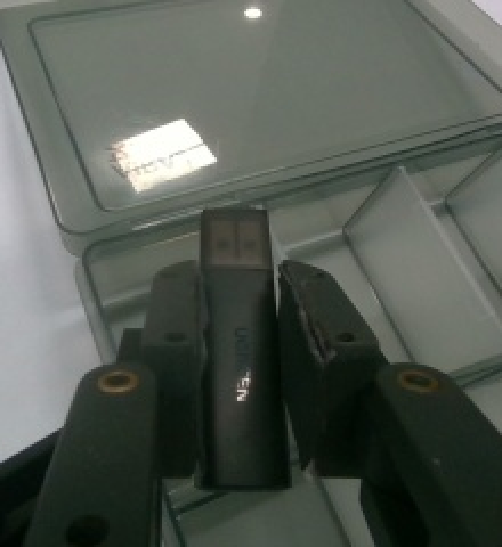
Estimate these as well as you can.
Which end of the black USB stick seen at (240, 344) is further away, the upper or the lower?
The upper end
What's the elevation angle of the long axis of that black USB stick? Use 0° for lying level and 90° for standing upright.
6°
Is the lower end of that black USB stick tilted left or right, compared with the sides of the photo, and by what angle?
2° right
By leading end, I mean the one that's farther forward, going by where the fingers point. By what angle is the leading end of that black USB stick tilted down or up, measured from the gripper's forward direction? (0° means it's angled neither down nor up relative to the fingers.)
43° up
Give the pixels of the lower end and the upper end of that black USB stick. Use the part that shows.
(246, 490) and (234, 208)
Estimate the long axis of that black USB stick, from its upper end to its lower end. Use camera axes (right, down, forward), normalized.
x=0.05, y=0.87, z=-0.49
